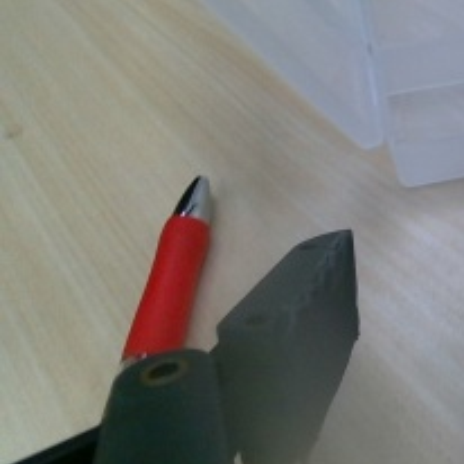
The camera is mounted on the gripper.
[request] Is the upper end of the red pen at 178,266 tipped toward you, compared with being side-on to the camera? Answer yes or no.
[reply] No
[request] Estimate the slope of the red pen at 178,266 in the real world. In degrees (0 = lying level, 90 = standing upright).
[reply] 0°
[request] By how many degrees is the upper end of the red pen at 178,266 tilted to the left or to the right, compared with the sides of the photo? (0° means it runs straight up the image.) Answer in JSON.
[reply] {"direction": "right", "degrees": 16}
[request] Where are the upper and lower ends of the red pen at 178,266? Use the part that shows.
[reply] 204,177 and 151,362
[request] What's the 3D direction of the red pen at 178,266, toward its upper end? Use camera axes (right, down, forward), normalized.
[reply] (0.18, -0.85, 0.49)
